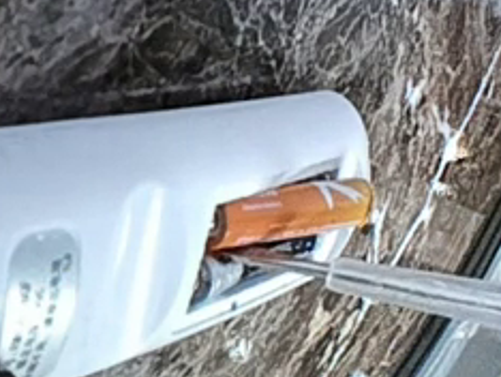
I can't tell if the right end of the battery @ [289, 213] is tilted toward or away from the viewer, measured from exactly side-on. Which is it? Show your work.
Ends: right [372, 194]; left [206, 230]
Axis, left to right (right, down, forward): (0.68, -0.09, 0.73)
Result: away from the viewer
